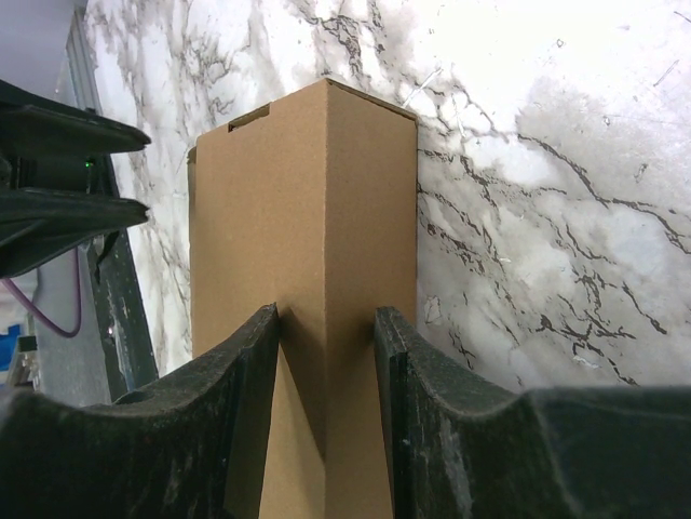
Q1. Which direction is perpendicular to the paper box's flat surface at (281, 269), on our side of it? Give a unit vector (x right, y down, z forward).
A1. (-0.70, -0.01, -0.72)

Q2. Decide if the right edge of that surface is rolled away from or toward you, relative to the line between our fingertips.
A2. Toward.

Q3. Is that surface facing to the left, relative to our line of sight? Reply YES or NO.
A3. YES

